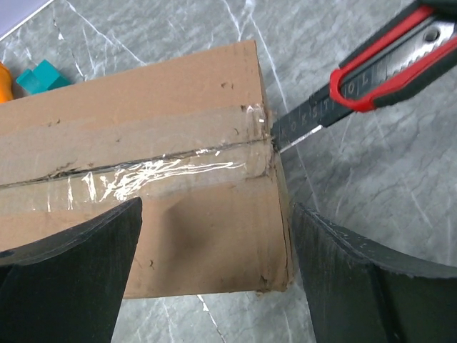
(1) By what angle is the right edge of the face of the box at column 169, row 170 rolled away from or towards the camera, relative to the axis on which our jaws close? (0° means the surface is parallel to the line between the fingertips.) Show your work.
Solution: Normal (right, down, forward): [-0.25, -0.30, -0.92]
Line between the fingertips: [1.00, 0.01, 0.00]
Result: Towards by 14°
